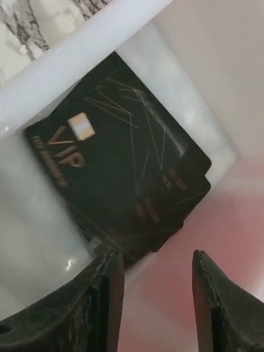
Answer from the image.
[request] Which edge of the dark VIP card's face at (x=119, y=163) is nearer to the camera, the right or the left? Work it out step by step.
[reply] Normal (right, down, forward): [0.41, 0.00, -0.91]
Result: left
